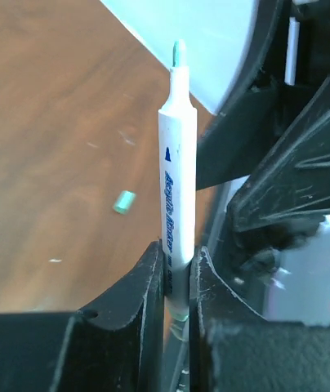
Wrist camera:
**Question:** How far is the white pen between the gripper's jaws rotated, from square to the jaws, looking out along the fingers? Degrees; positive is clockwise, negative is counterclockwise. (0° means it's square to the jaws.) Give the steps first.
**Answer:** Ends: upper (179, 40); lower (177, 320)
Axis, lower to upper (right, down, forward): x=-0.01, y=-0.90, z=-0.44
Fingers: x=0.06, y=-0.74, z=0.67
Result: 1

